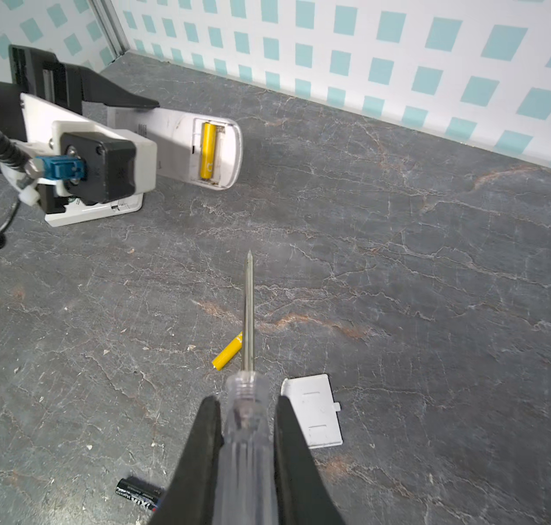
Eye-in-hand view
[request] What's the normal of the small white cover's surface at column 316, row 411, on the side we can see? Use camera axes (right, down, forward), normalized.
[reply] (-0.03, -0.50, -0.87)
